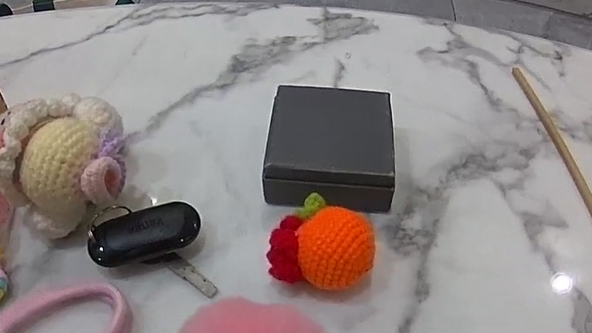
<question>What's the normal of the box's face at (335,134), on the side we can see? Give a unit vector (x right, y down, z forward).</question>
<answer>x=0.00, y=-0.66, z=-0.75</answer>
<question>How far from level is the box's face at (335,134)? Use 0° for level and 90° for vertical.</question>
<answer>2°.</answer>
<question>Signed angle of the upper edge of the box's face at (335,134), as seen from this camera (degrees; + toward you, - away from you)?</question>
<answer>-45</answer>
